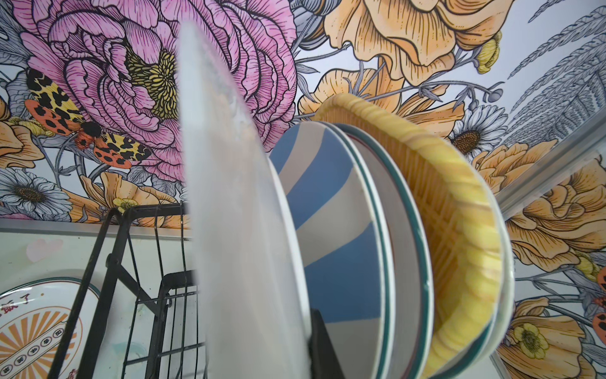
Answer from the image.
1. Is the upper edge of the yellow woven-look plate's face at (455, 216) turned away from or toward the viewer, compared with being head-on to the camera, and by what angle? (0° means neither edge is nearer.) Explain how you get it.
Normal (right, down, forward): [-0.93, 0.03, -0.36]
Result: 6° toward the viewer
